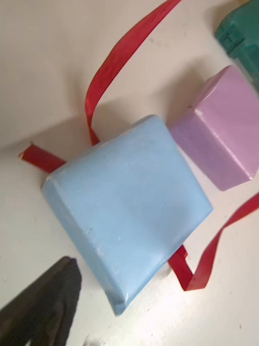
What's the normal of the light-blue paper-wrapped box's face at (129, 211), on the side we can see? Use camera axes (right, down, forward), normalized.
x=0.32, y=-0.19, z=-0.93
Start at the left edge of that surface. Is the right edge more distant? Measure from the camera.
Yes.
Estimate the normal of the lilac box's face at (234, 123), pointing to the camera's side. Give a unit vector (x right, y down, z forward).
x=0.30, y=-0.19, z=-0.94
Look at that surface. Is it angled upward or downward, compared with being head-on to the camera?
Up.
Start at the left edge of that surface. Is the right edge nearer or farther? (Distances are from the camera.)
Farther.
